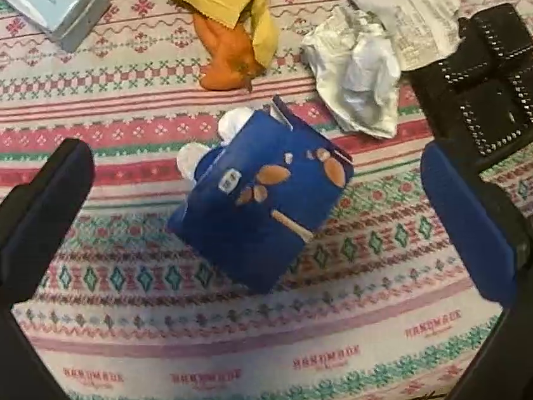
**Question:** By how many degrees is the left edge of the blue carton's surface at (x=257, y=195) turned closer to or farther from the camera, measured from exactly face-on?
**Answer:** 11 deg closer

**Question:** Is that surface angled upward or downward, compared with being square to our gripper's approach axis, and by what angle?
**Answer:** 37 deg up

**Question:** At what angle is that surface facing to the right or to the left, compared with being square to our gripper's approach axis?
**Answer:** 12 deg right

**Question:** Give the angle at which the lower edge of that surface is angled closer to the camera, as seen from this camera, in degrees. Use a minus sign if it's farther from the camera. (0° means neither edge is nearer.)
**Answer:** -2

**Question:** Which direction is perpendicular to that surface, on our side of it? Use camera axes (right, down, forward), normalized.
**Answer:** x=0.21, y=0.05, z=-0.98

